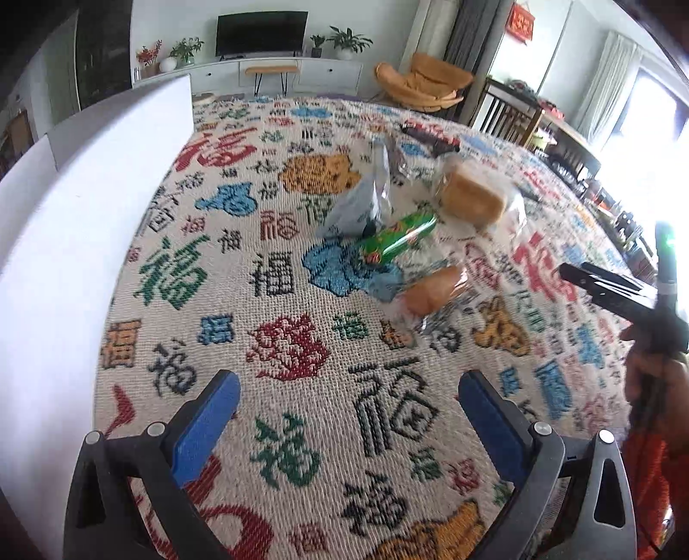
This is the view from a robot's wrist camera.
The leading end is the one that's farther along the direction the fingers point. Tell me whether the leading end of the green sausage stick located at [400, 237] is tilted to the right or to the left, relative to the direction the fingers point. right
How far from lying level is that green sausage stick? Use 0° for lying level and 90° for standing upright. 7 deg
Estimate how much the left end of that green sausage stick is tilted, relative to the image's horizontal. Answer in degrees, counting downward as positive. 32
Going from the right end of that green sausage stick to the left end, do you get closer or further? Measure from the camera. closer
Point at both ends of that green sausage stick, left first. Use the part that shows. [364, 260] and [436, 214]
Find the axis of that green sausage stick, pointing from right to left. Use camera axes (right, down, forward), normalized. x=-0.77, y=0.51, z=-0.38
